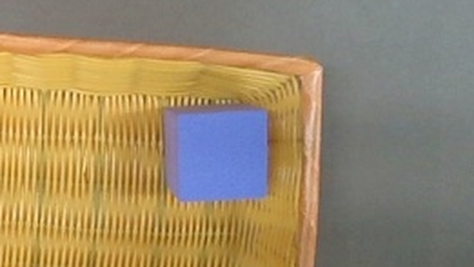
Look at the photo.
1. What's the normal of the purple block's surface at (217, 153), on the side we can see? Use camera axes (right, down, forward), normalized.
[0.22, 0.08, -0.97]
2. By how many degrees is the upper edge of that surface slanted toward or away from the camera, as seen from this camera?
6 degrees toward the camera
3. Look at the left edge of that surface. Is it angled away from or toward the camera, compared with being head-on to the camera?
toward the camera
